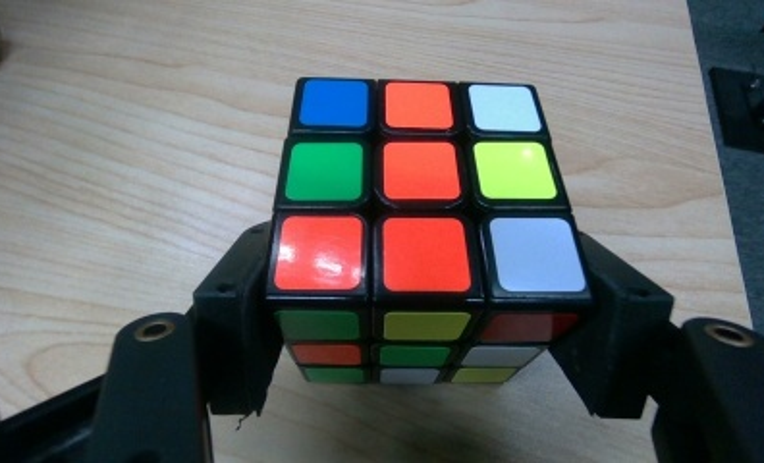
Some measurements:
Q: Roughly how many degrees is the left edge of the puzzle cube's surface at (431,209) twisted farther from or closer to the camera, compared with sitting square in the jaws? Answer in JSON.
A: {"direction": "closer", "degrees": 1}
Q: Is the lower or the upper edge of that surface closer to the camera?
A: the lower edge
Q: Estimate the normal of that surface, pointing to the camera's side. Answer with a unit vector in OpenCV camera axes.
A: [0.06, -0.47, -0.88]
